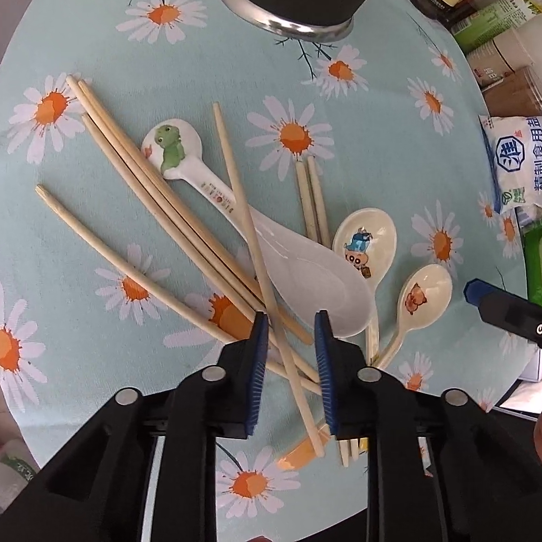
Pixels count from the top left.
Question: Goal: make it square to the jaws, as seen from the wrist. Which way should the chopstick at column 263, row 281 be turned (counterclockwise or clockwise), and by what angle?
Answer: Turn it CW by 18°

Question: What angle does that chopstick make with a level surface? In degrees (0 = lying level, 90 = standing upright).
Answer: 4°

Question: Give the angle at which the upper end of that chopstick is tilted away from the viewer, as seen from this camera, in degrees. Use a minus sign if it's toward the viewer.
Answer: -2

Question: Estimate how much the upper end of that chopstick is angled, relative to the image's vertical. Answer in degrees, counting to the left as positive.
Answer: 17

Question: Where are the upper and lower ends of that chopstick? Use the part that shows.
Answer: column 216, row 102 and column 321, row 456

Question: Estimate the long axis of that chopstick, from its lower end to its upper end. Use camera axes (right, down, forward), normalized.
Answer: x=-0.28, y=-0.96, z=0.00

